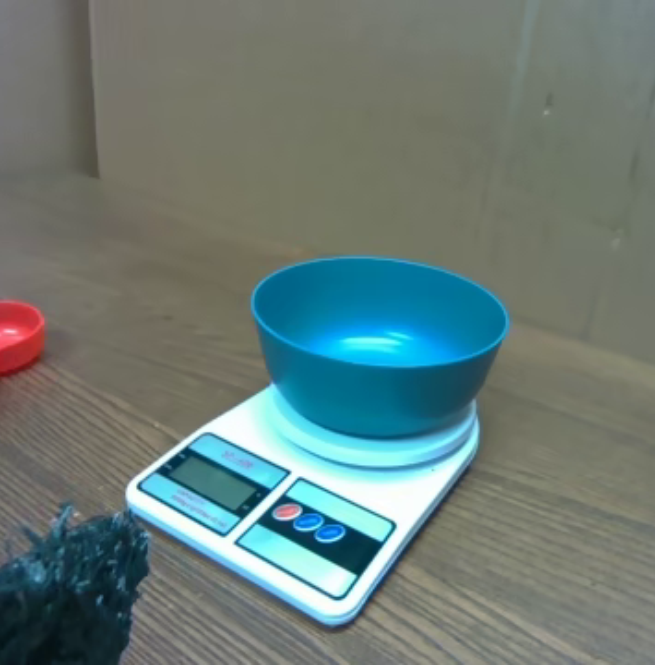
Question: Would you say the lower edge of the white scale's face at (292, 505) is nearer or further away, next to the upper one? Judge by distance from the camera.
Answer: nearer

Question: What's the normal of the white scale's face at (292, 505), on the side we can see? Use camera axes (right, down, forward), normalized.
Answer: (-0.01, -0.85, -0.53)

